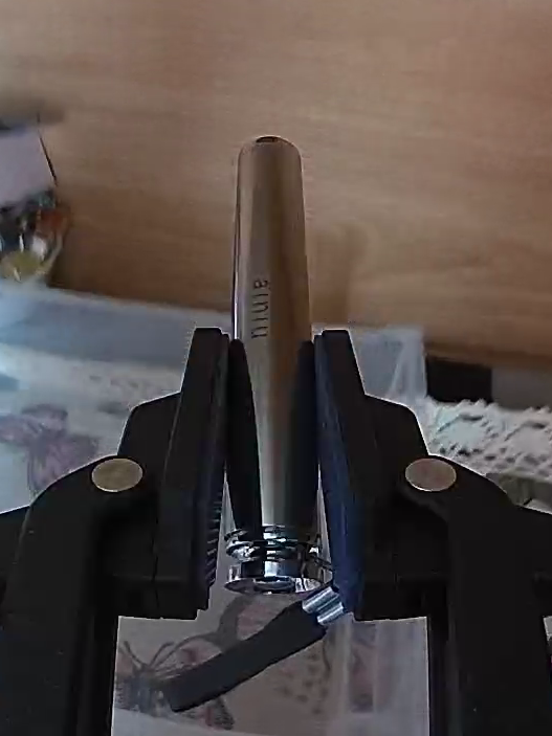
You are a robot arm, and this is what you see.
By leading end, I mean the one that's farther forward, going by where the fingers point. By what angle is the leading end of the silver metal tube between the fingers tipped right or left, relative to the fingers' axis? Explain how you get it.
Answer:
Ends: upper (x=271, y=137); lower (x=276, y=592)
Axis, lower to upper (right, down, forward): [-0.01, -0.88, 0.48]
Fingers: [-0.02, -0.50, 0.87]
Result: 0°
